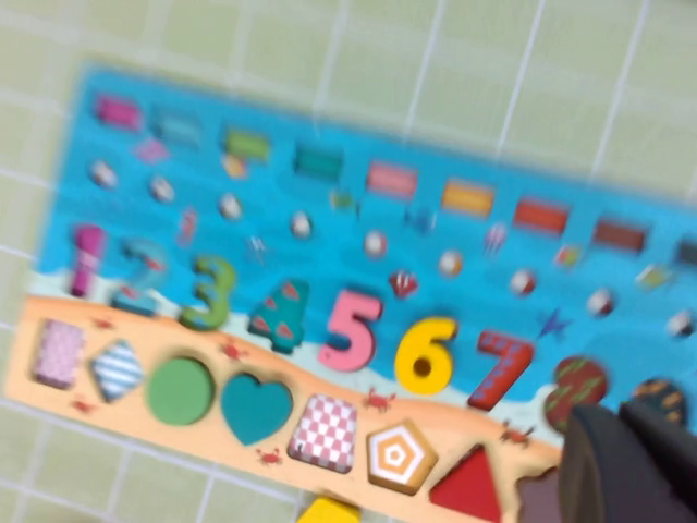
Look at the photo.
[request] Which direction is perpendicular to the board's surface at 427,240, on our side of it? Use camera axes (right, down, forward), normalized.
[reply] (-0.08, -0.06, -1.00)
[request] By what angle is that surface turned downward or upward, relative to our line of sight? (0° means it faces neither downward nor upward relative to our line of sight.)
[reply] 5 degrees up.
